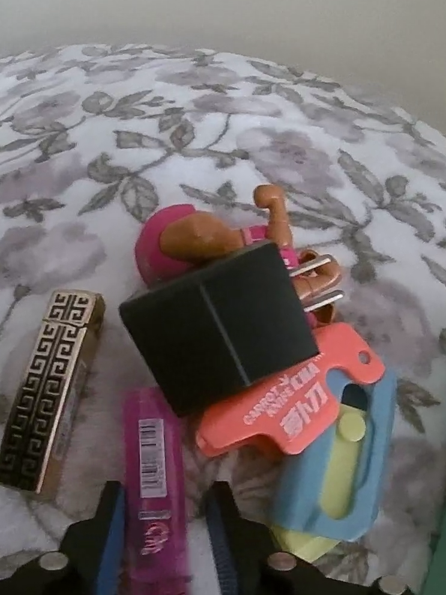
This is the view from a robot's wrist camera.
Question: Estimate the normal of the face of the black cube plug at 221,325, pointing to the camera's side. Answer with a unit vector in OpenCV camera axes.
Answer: (0.08, 0.18, -0.98)

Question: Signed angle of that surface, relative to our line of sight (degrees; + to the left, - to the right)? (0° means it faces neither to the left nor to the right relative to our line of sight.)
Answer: -4

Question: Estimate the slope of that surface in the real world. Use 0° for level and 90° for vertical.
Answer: 45°

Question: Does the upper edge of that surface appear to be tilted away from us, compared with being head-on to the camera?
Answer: no

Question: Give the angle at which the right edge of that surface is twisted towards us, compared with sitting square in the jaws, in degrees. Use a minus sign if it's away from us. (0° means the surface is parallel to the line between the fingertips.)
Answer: 4

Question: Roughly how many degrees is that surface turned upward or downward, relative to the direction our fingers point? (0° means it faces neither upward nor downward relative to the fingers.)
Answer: down by 11°

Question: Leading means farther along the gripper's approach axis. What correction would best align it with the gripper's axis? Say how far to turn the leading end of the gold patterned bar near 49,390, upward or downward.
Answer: turn it down by 56°

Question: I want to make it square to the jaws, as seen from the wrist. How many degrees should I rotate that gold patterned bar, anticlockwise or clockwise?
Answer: turn it anticlockwise by 13°

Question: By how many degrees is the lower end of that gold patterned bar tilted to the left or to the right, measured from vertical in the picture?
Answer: left by 17°

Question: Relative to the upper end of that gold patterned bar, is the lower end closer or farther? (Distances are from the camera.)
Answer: closer

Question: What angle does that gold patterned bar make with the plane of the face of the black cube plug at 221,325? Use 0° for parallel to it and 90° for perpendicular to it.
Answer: 44°

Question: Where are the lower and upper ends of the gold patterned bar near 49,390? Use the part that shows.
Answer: 21,494 and 83,289

